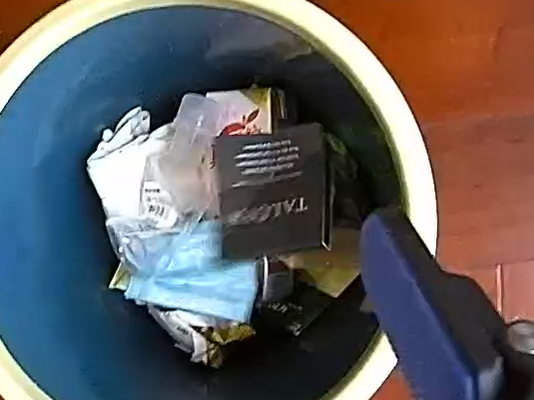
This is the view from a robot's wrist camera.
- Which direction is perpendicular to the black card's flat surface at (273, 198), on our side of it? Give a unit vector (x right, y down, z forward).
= x=-0.20, y=0.05, z=-0.98
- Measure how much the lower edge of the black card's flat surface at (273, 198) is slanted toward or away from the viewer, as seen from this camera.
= 3° away
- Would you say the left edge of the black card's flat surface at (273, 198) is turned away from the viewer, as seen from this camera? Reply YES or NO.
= YES
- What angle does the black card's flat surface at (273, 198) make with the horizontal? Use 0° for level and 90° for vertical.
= 5°
